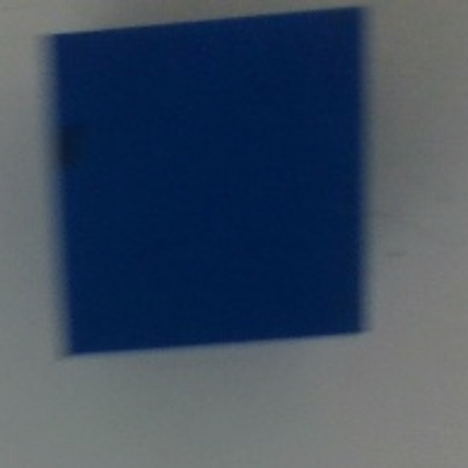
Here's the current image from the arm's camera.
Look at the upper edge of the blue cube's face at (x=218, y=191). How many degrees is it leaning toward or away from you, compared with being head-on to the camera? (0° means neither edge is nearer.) 6° away
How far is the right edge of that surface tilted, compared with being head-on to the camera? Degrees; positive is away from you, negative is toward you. 2
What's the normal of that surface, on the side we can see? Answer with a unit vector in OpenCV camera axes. x=0.05, y=-0.06, z=-1.00
